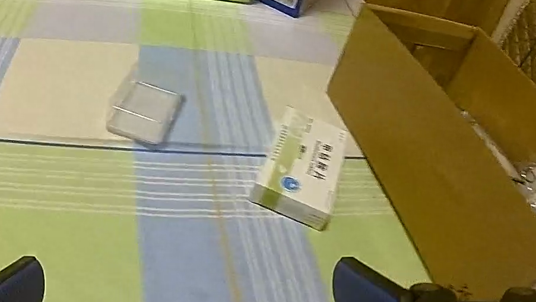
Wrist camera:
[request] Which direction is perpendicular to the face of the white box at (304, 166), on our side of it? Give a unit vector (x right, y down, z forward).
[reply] [0.30, -0.67, -0.68]
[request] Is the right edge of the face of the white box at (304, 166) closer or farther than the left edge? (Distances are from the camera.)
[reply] farther
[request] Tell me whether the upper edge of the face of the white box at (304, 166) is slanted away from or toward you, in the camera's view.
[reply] away
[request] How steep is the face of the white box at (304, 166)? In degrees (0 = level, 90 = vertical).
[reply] 1°
